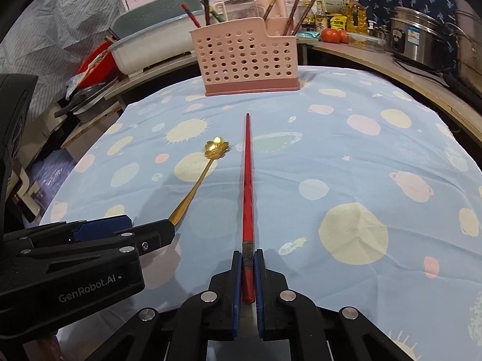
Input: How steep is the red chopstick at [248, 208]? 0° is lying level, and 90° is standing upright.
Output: 2°
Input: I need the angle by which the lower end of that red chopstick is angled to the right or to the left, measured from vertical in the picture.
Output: 0°
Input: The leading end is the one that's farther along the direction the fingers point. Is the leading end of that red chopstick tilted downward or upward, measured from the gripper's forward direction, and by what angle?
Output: 35° up
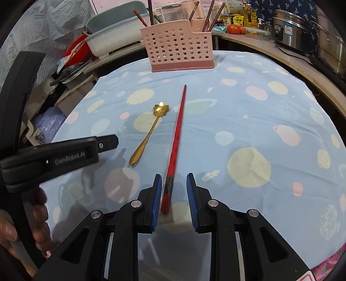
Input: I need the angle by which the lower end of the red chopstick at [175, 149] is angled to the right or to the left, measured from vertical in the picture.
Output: 9° left
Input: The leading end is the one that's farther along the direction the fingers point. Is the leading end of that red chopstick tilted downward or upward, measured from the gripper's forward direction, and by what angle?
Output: 38° up
